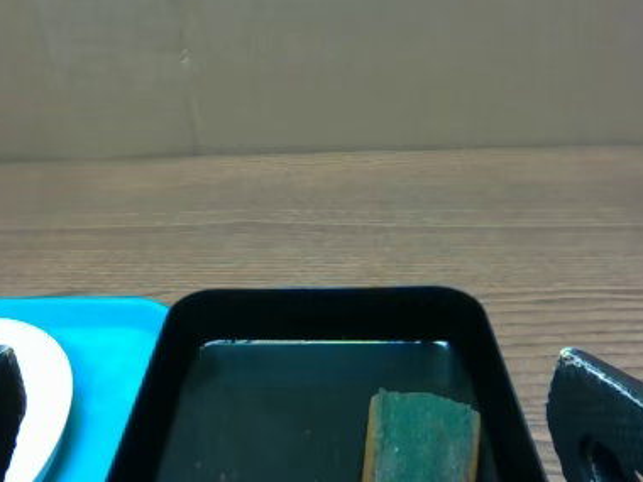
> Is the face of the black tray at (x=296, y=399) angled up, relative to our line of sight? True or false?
True
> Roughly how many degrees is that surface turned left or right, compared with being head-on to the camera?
Left by 4°
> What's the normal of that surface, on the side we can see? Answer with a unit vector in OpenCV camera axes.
[-0.04, -0.83, -0.55]
